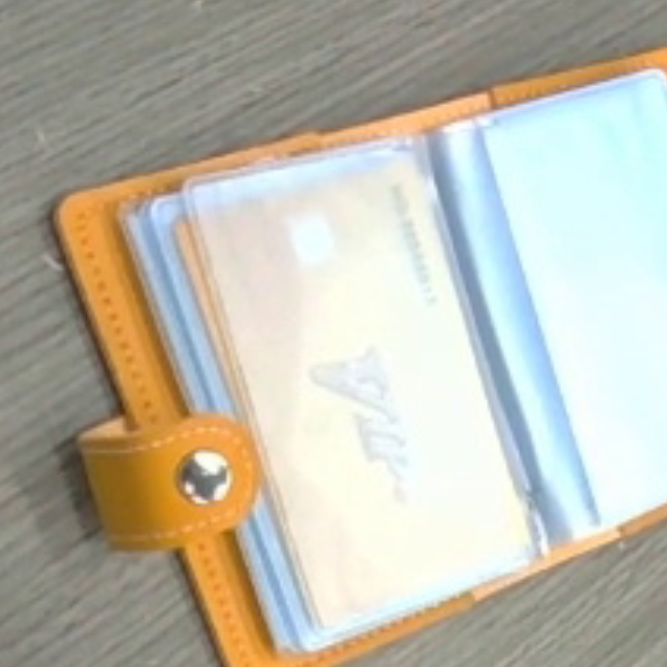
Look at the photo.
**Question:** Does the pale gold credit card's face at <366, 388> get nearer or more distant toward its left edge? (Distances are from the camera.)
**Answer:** Nearer.

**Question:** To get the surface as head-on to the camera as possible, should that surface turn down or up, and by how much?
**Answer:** Turn it down by 6 degrees.

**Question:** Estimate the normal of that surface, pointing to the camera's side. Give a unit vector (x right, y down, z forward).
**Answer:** [0.39, -0.13, -0.91]

